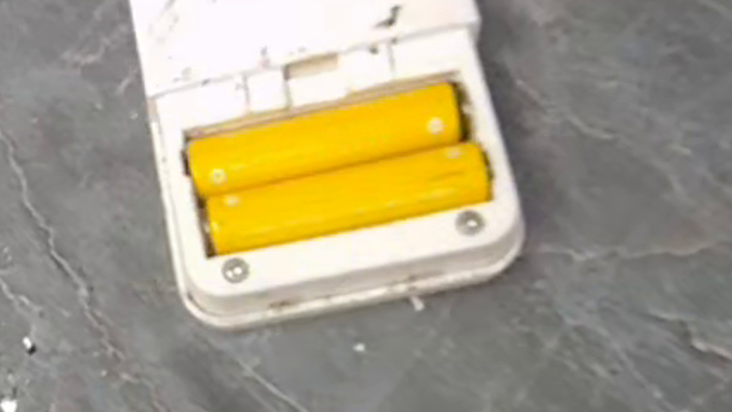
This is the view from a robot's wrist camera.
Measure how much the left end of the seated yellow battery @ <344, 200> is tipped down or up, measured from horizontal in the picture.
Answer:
down by 12 degrees
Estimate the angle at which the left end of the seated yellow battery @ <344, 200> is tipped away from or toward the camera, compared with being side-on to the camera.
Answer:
toward the camera by 7 degrees
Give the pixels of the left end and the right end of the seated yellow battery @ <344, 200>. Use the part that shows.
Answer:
<207, 230> and <489, 169>
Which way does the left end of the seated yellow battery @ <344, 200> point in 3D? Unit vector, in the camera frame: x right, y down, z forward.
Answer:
[-0.97, 0.20, -0.14]
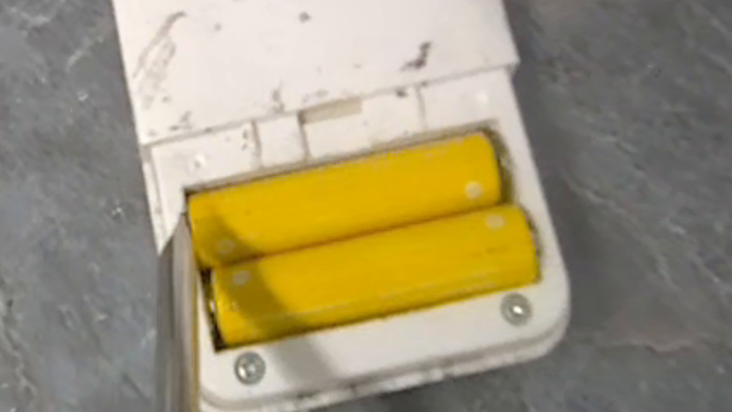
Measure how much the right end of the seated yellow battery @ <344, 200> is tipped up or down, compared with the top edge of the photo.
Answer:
up by 12 degrees
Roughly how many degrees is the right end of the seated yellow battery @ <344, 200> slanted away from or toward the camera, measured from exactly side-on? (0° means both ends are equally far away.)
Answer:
away from the camera by 6 degrees
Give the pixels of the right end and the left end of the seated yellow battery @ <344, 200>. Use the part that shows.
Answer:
<501, 165> and <191, 233>
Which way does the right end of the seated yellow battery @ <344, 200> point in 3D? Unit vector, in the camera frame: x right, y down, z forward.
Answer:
[0.97, -0.21, 0.12]
